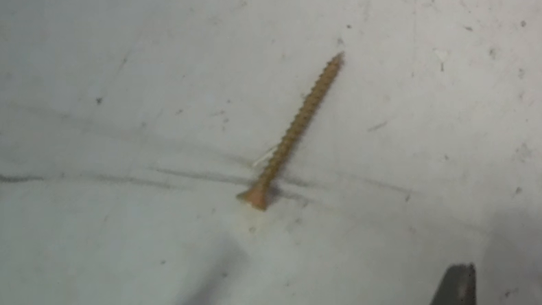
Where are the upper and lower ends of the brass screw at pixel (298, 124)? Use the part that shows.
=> (341, 53) and (250, 205)
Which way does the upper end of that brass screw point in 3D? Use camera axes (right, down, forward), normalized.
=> [0.49, -0.87, 0.02]
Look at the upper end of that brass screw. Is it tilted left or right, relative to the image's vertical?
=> right
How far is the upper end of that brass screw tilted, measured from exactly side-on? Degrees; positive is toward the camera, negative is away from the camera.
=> -5
